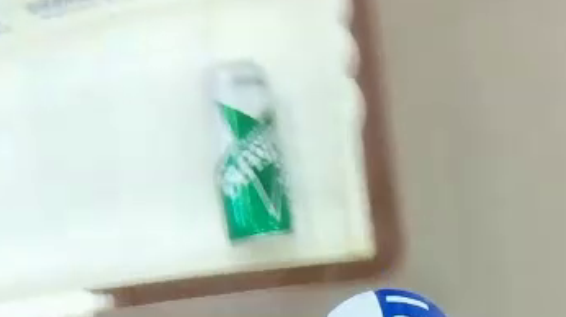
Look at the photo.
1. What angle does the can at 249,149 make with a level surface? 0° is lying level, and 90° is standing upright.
1°
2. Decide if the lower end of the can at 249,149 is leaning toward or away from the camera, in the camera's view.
Toward the camera
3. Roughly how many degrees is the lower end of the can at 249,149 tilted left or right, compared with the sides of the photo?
7° right
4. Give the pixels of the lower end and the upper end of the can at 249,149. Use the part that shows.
261,237 and 238,62
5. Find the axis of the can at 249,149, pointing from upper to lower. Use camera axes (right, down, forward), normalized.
x=0.14, y=0.98, z=-0.16
